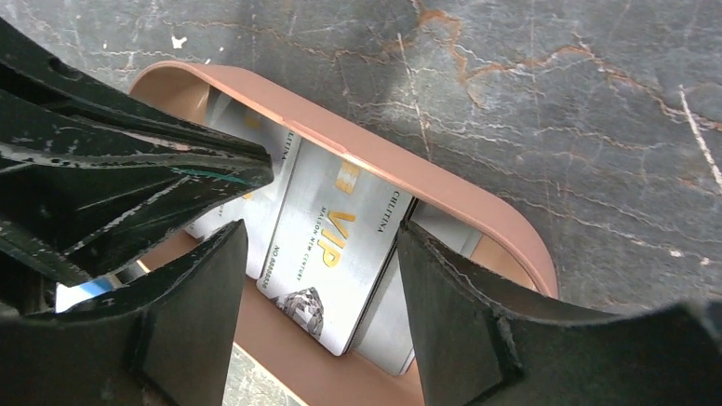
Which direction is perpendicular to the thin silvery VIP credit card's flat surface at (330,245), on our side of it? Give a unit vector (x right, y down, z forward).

(-0.39, 0.22, -0.89)

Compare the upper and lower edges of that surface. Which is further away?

the lower edge

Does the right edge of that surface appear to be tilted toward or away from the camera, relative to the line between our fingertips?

toward the camera

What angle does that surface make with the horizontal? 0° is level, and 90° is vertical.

2°

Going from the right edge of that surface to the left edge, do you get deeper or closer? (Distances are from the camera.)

deeper

